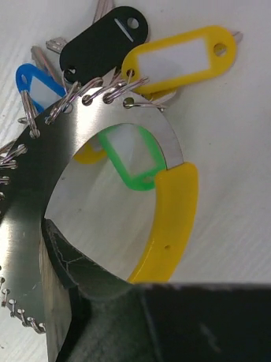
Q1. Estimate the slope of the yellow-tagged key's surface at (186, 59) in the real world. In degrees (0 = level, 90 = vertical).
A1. 8°

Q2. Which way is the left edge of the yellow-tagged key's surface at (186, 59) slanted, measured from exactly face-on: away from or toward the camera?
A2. Toward the camera

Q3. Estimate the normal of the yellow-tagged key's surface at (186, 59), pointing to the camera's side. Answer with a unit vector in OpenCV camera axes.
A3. [0.18, 0.16, -0.97]

